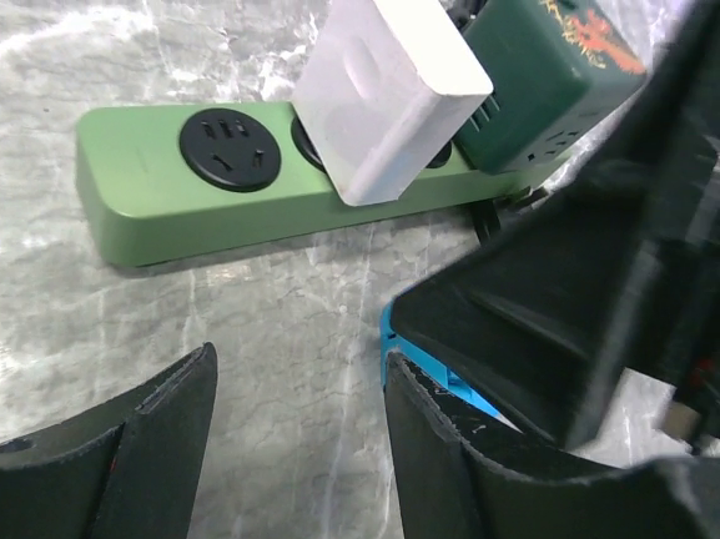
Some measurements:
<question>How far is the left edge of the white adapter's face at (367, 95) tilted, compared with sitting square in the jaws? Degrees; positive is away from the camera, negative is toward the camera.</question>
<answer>54</answer>
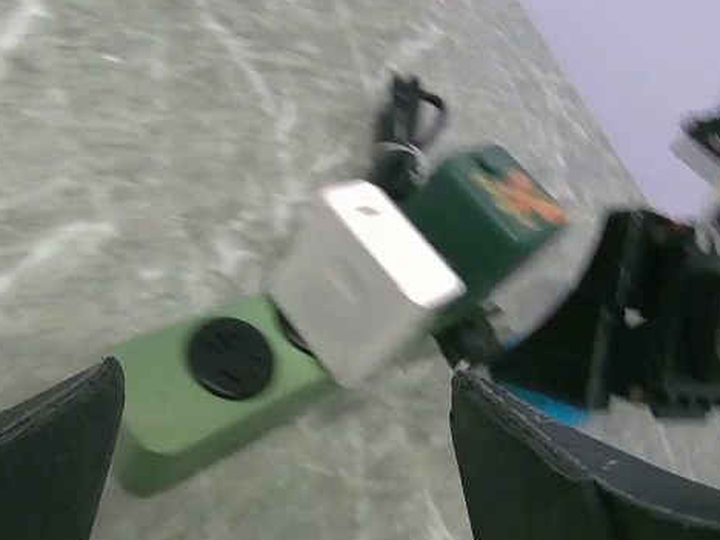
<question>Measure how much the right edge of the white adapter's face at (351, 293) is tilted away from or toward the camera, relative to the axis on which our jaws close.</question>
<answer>43 deg toward.</answer>
